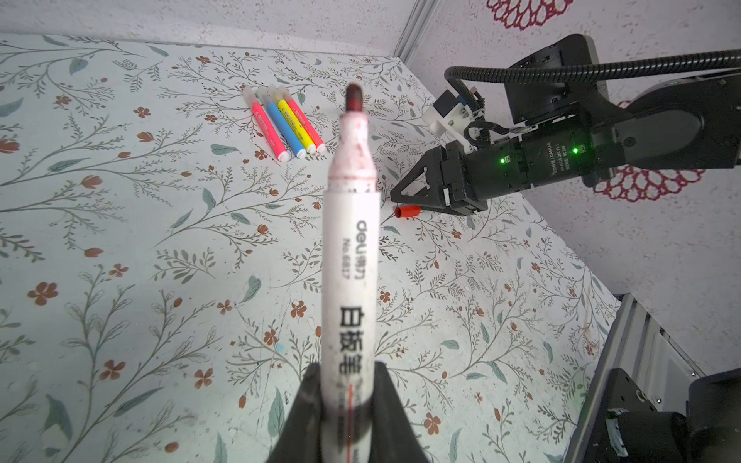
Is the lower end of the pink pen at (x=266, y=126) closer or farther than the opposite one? closer
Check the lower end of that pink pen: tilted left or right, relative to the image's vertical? right
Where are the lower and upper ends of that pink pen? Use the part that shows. (x=285, y=161) and (x=244, y=87)
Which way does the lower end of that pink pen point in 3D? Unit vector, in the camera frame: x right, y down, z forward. [0.52, 0.80, -0.28]
